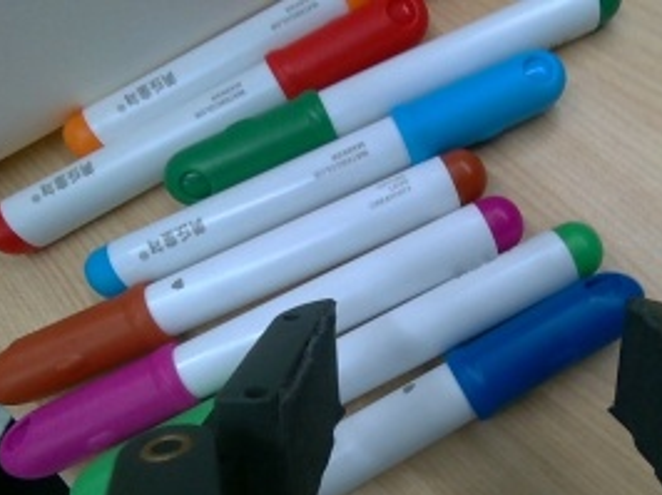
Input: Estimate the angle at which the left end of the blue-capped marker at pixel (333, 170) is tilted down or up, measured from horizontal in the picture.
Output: 24° down
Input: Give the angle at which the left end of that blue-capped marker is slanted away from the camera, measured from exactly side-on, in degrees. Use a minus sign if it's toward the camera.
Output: 1
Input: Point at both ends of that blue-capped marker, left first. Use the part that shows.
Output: (89, 282) and (563, 66)
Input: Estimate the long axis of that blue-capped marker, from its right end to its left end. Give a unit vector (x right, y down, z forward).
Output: x=-0.90, y=0.43, z=0.08
